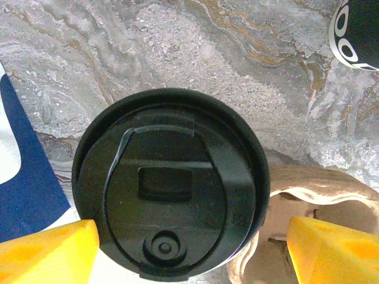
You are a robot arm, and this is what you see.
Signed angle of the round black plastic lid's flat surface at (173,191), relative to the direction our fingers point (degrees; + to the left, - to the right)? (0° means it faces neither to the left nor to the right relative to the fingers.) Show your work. Normal (right, down, forward): [-0.05, 0.20, -0.98]
Fingers: [0.00, -0.43, 0.91]
Result: 3
